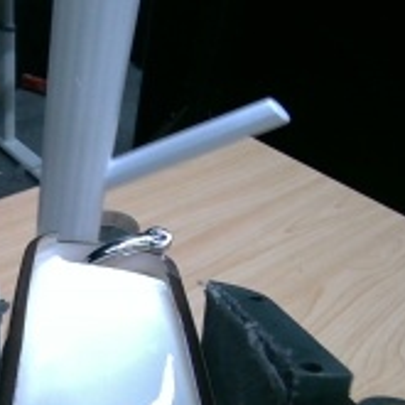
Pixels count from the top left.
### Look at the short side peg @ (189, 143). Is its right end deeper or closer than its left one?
Closer.

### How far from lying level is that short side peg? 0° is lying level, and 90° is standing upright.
33 degrees.

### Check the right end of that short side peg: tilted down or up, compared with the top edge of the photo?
Up.

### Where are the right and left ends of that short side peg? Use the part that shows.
(286, 107) and (102, 176)

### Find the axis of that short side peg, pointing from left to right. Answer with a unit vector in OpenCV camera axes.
(0.94, -0.29, -0.16)

